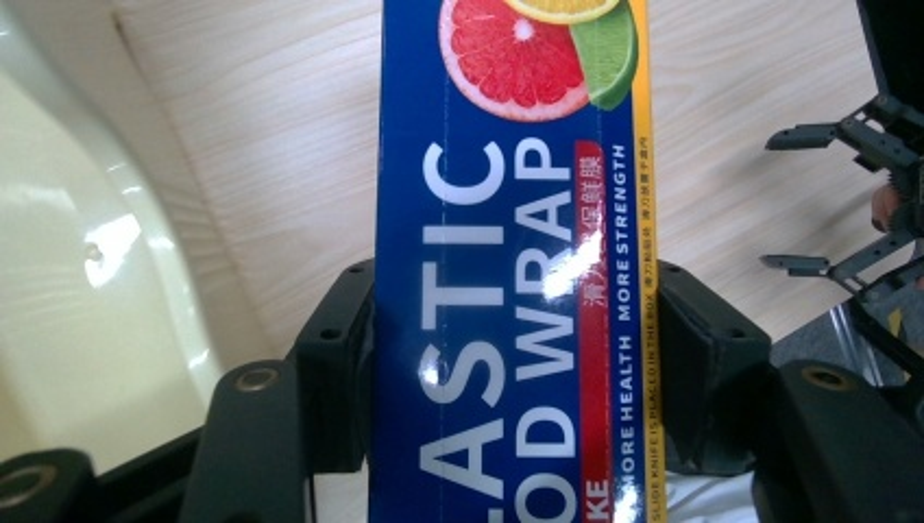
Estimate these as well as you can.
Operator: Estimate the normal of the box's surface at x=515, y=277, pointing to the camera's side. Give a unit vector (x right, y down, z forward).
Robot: x=0.04, y=-0.13, z=-0.99
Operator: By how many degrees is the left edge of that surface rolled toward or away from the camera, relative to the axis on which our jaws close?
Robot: 3° toward
